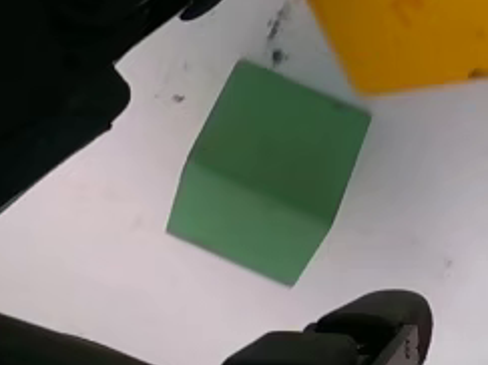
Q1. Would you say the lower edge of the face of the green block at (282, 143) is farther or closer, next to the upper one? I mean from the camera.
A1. Closer

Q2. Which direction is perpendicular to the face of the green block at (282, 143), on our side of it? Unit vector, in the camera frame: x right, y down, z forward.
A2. x=0.21, y=-0.56, z=-0.80

